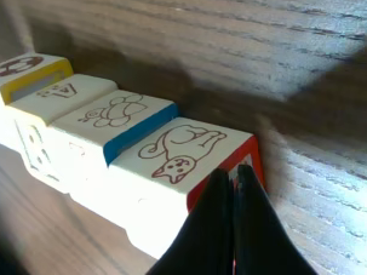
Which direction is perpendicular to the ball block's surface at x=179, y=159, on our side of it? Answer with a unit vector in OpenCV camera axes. (-0.21, -0.82, -0.53)
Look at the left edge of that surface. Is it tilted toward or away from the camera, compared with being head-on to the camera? away
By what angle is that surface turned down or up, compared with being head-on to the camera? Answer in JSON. {"direction": "up", "degrees": 54}
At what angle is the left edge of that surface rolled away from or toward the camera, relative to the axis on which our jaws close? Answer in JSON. {"direction": "away", "degrees": 10}
